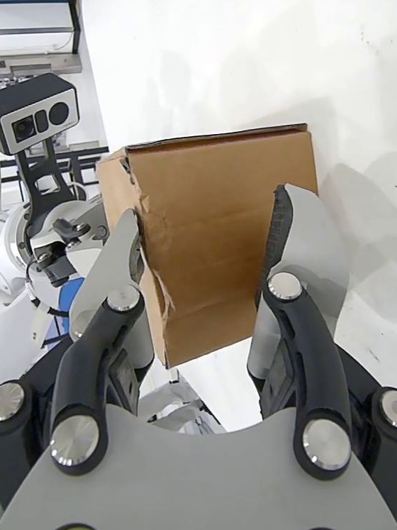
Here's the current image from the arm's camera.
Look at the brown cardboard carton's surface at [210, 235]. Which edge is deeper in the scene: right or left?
Right
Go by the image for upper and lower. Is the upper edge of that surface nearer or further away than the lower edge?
Nearer
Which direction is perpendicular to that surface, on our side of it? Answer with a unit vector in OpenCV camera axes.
x=0.31, y=0.29, z=-0.90
